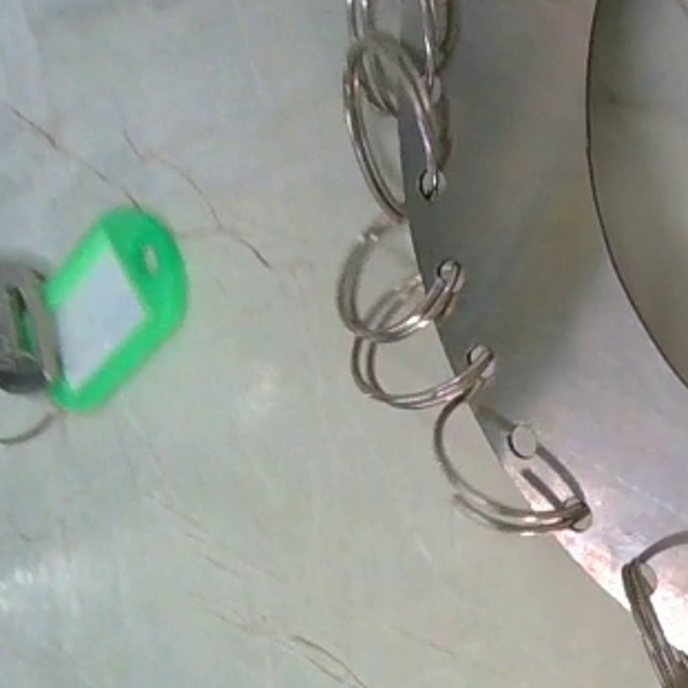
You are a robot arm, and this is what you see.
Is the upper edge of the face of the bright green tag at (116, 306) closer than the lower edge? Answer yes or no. Yes.
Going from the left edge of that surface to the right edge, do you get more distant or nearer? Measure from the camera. Nearer.
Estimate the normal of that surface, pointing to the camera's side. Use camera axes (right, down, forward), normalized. (-0.70, 0.14, -0.70)
